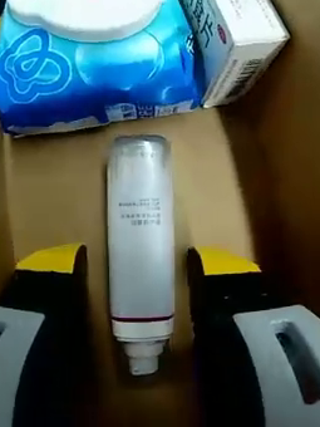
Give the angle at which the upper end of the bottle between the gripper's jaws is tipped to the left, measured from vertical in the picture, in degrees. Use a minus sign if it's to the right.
0
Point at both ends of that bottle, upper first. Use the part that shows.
(138, 135) and (140, 376)
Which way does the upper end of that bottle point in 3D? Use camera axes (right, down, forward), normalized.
x=-0.03, y=-1.00, z=-0.04
